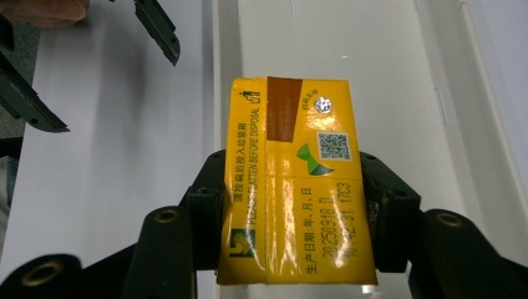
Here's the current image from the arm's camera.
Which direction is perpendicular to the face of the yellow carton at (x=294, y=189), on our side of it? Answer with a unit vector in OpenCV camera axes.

x=0.00, y=-0.34, z=-0.94

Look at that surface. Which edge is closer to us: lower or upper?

Lower.

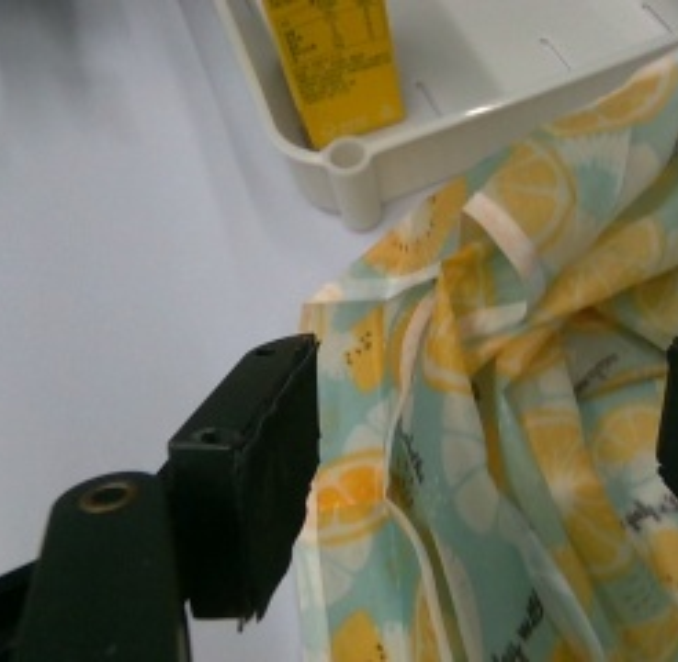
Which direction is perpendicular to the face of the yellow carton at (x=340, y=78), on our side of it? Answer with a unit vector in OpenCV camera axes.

x=0.28, y=0.81, z=-0.51

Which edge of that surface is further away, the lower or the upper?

Lower.

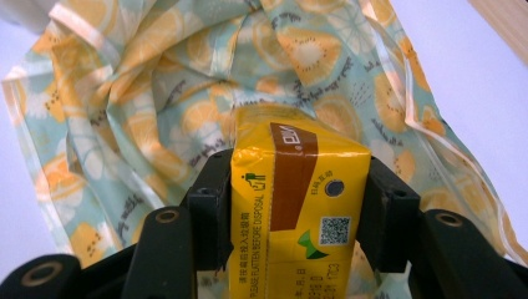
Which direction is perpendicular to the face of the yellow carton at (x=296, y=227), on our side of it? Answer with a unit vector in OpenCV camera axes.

x=0.08, y=0.25, z=-0.96

